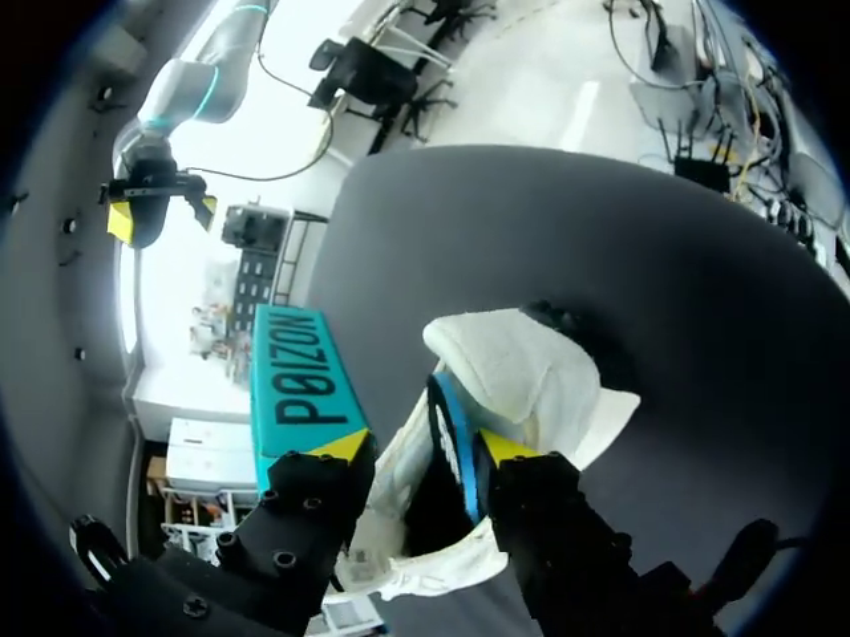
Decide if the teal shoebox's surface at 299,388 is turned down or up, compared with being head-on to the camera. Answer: up
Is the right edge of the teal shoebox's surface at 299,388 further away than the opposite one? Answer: yes
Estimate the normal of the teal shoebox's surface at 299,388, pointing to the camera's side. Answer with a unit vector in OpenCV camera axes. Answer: (0.37, -0.87, -0.34)
